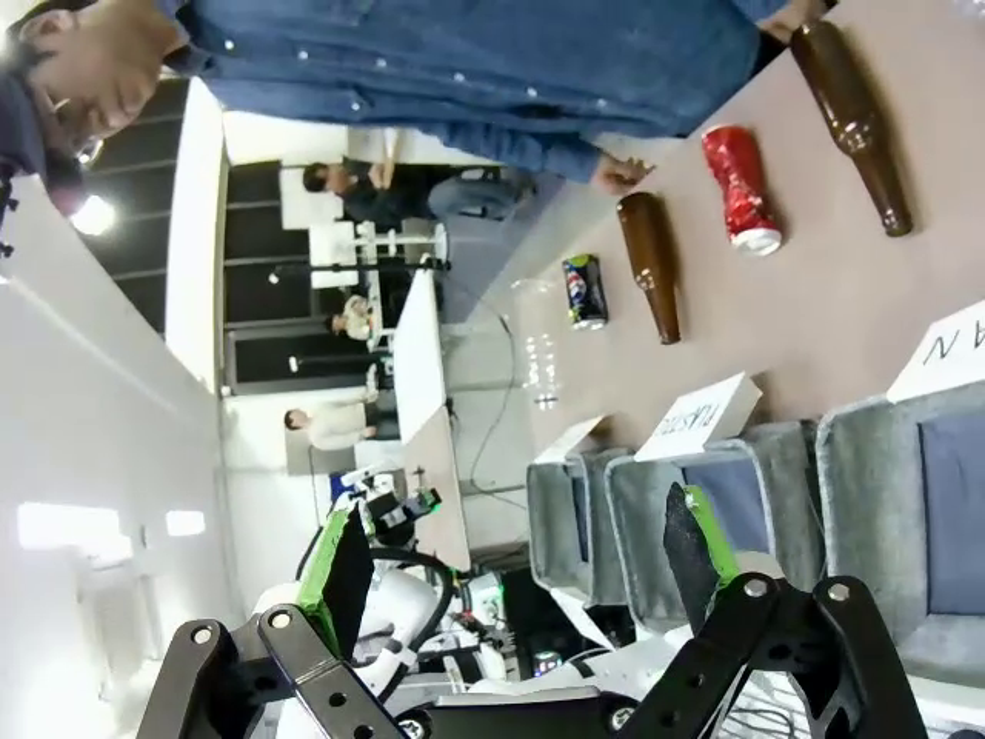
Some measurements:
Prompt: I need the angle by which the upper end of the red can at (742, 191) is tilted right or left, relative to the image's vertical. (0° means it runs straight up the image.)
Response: Left by 13 degrees.

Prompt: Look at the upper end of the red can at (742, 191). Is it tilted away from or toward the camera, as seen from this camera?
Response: Away.

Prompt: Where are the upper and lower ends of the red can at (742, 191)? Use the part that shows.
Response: (724, 125) and (756, 257)

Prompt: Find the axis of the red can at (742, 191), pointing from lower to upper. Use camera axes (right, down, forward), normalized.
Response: (-0.09, -0.99, 0.11)

